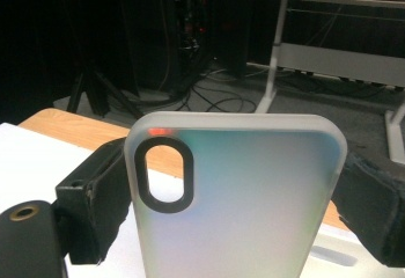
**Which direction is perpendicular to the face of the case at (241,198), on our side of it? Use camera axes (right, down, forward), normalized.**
x=0.01, y=0.44, z=-0.90

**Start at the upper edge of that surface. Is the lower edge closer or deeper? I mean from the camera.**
Deeper.

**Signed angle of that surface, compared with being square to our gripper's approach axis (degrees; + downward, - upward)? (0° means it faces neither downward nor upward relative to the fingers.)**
9

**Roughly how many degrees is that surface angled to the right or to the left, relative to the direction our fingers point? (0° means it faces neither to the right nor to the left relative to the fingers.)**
1 degree right.

